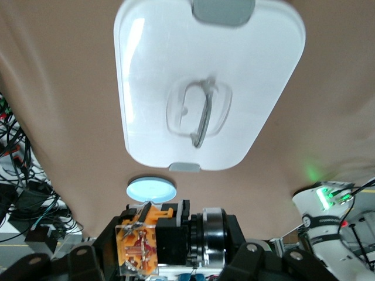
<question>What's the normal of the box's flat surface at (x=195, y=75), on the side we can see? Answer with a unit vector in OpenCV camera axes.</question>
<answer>[0.04, 0.77, -0.64]</answer>
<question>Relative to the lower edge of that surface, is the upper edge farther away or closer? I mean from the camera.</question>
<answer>closer</answer>
